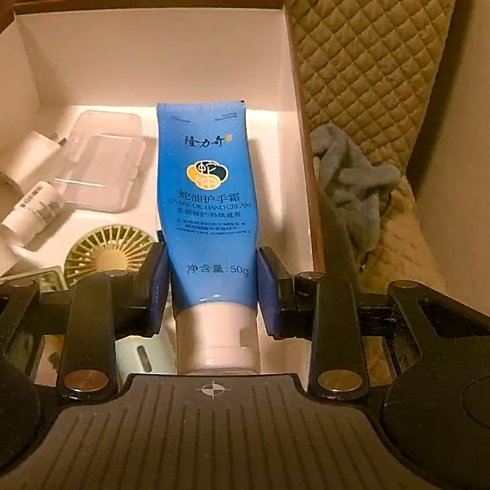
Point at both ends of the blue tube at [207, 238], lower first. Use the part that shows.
[217, 375] and [198, 101]
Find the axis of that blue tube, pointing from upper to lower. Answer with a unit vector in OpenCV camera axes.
(0.11, 0.85, -0.51)
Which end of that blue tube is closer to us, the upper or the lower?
Lower
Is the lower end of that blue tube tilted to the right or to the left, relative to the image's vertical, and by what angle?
4° right
